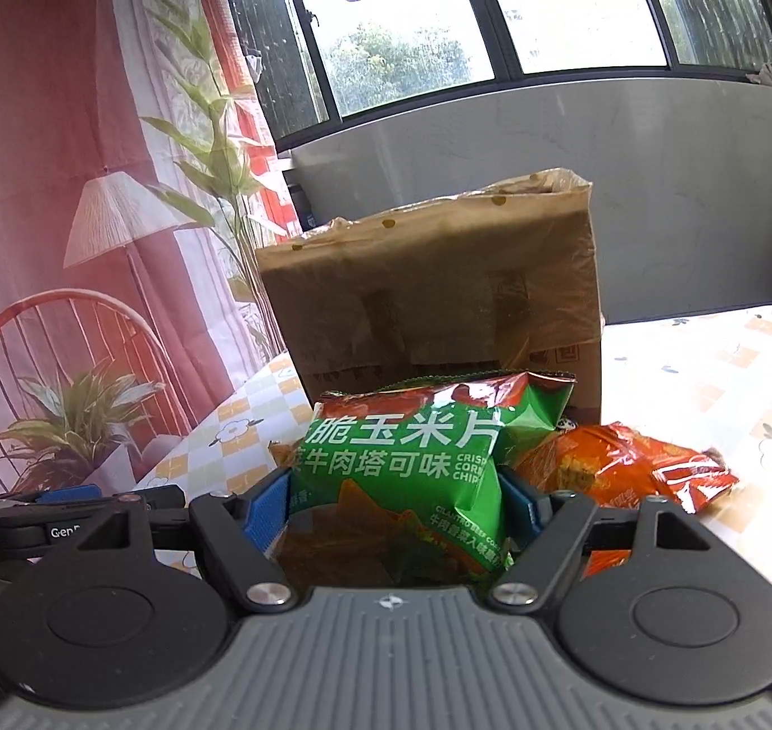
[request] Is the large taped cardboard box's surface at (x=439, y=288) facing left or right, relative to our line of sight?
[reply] Left
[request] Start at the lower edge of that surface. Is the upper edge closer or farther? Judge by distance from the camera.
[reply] Closer
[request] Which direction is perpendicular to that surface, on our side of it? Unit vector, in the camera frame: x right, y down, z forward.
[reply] (-0.31, 0.50, -0.81)
